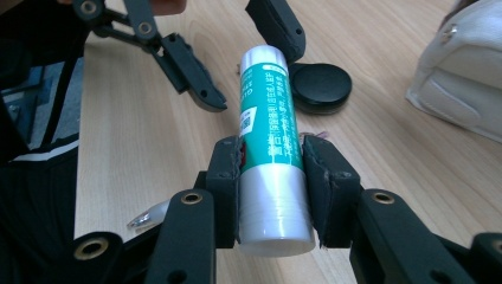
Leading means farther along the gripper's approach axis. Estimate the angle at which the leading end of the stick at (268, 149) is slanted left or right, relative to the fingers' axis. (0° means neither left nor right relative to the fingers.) 1 degree left.
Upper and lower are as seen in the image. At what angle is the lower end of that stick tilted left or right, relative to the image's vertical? 4 degrees right.
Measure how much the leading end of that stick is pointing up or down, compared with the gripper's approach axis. 36 degrees up.
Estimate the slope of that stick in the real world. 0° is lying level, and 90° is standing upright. 1 degree.
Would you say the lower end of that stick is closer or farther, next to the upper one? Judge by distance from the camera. Closer.
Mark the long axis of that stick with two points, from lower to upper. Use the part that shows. (276, 256) and (260, 45)
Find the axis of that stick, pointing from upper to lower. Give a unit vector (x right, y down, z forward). x=0.02, y=0.81, z=-0.59
